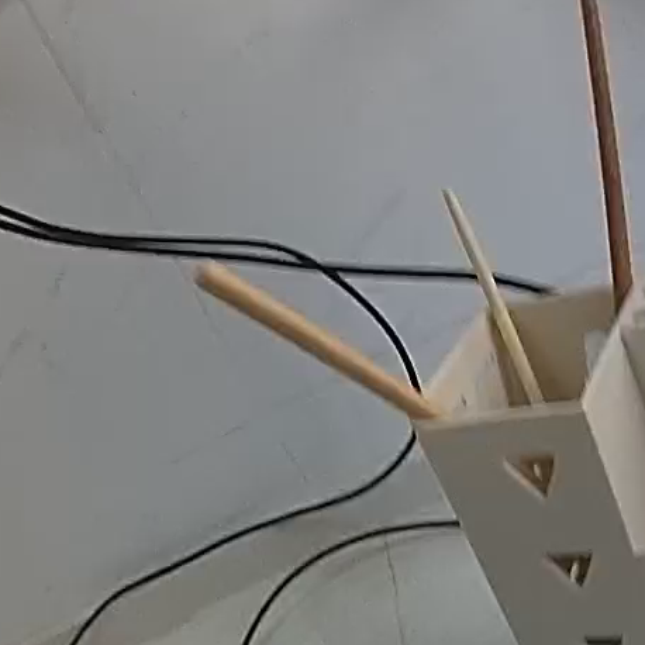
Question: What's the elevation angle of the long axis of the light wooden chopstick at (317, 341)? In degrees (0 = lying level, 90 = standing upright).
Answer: 62°.

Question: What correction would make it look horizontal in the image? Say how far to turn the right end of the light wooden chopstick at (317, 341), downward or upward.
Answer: Turn it 32° up.

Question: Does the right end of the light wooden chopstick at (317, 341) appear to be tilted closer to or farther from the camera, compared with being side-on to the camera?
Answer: Farther.

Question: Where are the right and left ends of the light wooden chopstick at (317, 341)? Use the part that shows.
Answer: (436, 419) and (197, 267)

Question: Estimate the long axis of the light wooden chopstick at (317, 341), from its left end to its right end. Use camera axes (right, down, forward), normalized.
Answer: [0.76, 0.50, 0.42]

